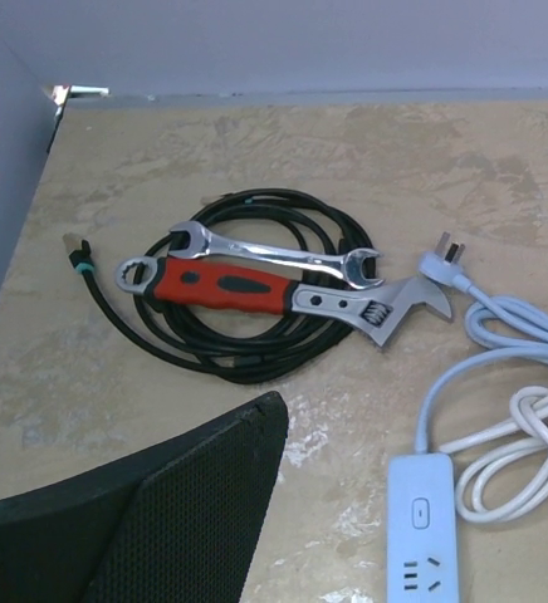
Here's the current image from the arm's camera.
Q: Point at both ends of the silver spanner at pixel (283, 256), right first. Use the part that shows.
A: (384, 274) and (169, 236)
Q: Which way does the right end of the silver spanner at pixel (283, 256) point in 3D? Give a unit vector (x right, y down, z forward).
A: [0.94, 0.17, -0.31]
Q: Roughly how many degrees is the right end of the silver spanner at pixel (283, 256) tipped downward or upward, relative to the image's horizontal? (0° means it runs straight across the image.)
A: 10° downward
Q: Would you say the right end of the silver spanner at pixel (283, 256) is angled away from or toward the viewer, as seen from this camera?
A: Toward the viewer
